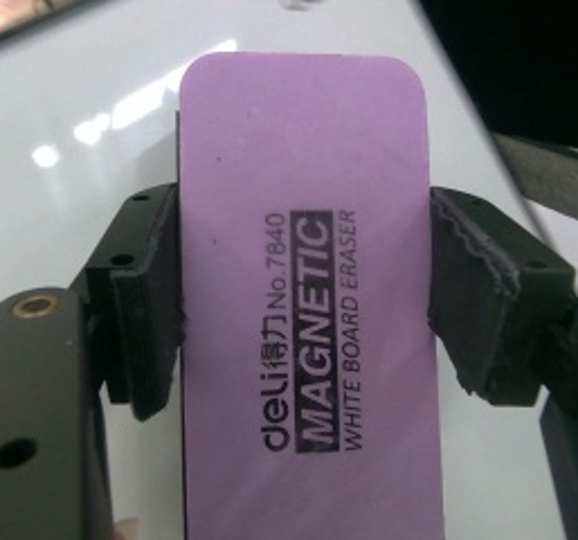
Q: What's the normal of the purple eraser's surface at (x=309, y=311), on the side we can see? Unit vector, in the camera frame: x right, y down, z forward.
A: (0.13, -0.01, -0.99)
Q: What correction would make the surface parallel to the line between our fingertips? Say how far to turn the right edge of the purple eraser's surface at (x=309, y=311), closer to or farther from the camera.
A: turn it closer to the camera by 6°
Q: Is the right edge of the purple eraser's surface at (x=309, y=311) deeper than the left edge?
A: yes
